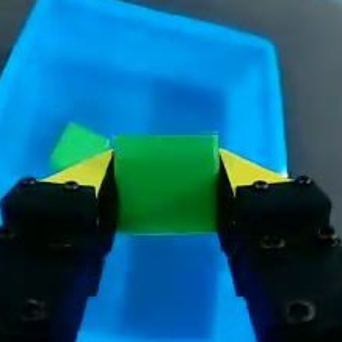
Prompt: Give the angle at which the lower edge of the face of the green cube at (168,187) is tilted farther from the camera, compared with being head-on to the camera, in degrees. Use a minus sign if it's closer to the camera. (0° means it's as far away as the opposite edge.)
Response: 14

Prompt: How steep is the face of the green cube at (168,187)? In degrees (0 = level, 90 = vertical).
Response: 30 degrees

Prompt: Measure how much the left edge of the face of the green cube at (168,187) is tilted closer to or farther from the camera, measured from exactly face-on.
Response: 2 degrees farther from the camera

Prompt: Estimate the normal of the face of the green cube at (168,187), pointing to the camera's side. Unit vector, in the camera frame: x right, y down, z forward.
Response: x=-0.03, y=0.19, z=-0.98

